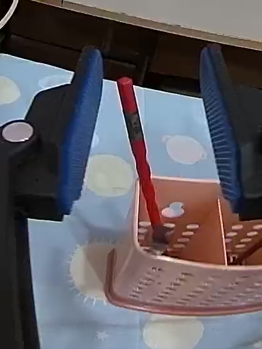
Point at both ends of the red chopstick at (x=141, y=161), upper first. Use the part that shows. (x=123, y=77) and (x=161, y=244)
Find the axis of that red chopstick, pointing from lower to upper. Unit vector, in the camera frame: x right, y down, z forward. x=-0.18, y=-0.76, z=-0.62
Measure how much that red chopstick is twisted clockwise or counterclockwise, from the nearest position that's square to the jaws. 10 deg counterclockwise
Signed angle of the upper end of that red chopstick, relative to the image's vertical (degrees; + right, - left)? -13
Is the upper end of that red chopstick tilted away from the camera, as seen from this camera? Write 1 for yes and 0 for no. 0
